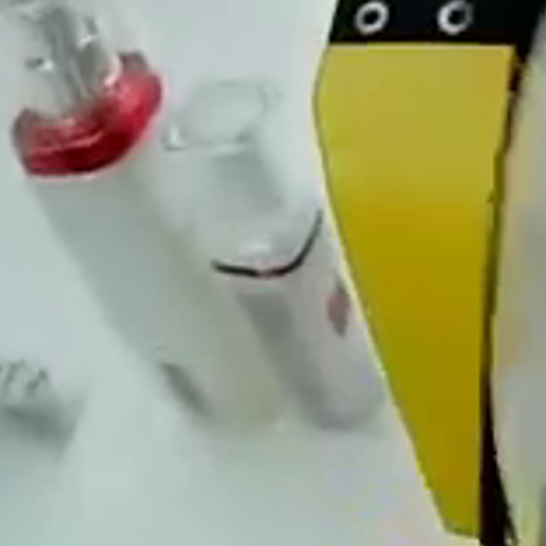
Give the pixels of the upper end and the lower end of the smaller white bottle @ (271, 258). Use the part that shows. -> (191, 90) and (363, 421)
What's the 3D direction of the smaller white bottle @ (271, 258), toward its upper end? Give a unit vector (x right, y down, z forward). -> x=-0.39, y=-0.70, z=-0.60
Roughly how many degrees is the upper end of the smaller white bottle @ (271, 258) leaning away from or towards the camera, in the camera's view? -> Towards by 39 deg.
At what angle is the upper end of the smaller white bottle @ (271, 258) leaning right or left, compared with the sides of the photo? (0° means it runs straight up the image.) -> Left by 27 deg.
